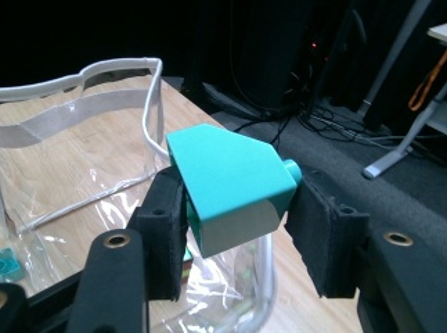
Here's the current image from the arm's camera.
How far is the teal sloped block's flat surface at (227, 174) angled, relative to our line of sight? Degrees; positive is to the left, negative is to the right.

-2

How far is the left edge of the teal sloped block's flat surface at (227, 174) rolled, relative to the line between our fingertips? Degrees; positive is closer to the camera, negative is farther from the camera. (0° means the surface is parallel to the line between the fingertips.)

-1

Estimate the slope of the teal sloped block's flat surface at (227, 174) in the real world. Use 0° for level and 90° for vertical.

15 deg

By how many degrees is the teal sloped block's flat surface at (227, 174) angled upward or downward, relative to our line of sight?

36 deg up

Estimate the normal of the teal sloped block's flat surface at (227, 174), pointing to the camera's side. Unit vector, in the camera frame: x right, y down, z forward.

(0.02, -0.61, -0.79)

